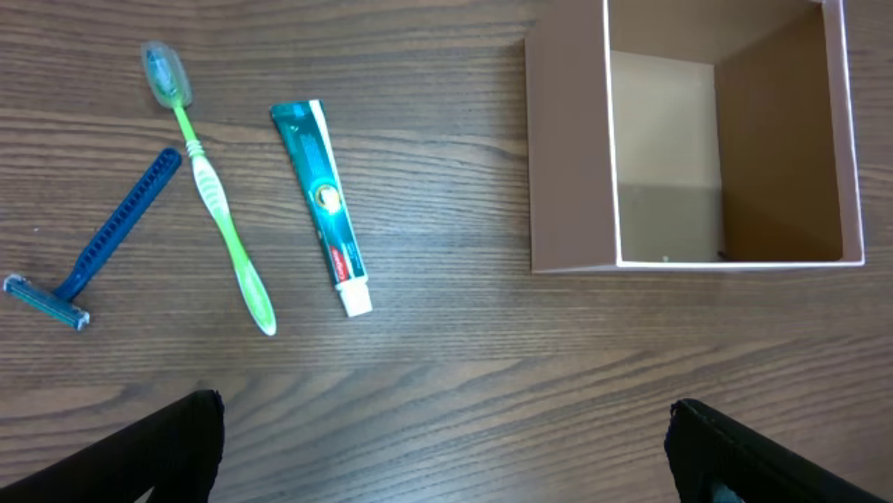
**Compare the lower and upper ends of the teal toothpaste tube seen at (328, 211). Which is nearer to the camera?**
The lower end

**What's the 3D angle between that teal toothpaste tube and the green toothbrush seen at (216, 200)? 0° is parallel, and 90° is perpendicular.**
7 degrees

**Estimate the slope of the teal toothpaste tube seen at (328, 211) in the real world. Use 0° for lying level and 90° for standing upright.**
4 degrees

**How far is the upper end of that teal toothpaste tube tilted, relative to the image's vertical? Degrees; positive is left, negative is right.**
17

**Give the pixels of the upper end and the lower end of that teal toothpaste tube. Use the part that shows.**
(294, 101) and (360, 314)

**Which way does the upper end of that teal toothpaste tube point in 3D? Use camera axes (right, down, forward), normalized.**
x=-0.31, y=-0.95, z=0.08

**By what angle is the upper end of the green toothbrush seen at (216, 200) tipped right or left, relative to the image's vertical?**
22 degrees left

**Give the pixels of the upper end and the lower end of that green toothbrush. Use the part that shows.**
(152, 41) and (271, 336)

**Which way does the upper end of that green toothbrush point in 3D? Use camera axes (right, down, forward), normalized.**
x=-0.37, y=-0.93, z=-0.02

